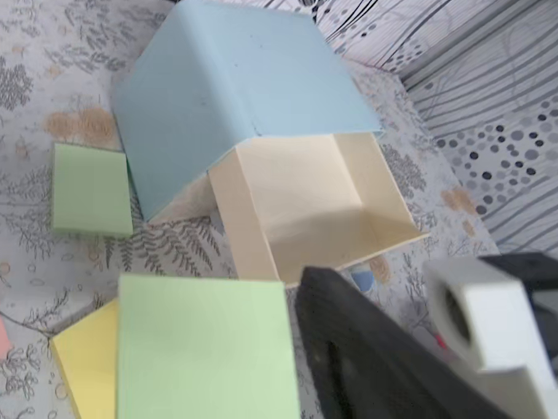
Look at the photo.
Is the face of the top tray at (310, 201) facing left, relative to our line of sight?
No.

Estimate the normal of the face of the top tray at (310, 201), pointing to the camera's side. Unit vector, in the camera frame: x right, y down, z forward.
[0.71, -0.28, -0.64]

